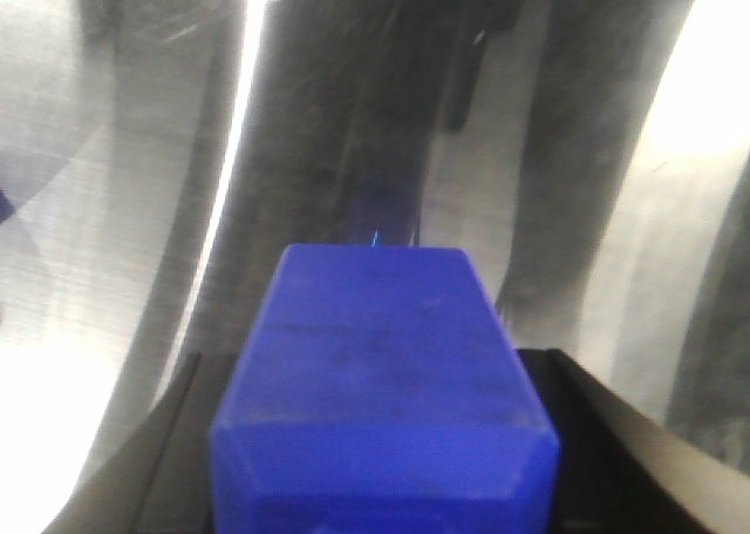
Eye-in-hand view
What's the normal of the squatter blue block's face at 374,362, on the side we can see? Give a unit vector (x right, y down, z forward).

(0.03, -0.94, -0.35)

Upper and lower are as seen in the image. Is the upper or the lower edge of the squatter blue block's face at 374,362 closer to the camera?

lower

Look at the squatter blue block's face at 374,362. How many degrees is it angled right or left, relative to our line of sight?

3 degrees right

